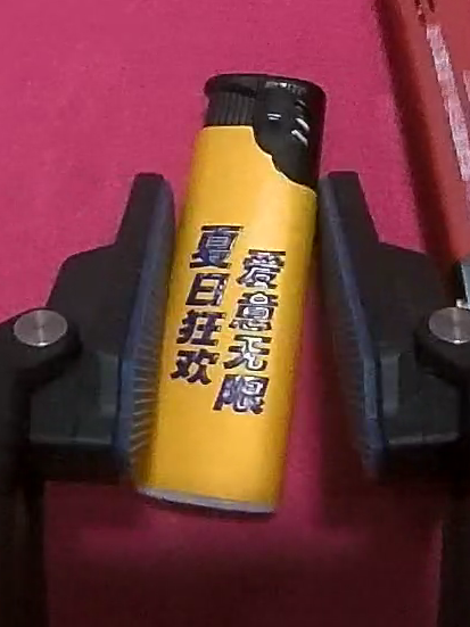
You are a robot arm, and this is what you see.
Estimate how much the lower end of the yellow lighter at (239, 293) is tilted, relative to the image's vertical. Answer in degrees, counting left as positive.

8

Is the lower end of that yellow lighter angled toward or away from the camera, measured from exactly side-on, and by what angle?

16° toward.

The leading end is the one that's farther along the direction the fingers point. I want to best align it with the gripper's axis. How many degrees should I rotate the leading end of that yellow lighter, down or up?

Turn it 39° down.

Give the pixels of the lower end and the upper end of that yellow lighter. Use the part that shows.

(206, 509) and (270, 74)

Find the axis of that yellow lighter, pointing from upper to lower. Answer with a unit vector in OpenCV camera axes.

(-0.14, 0.97, -0.21)

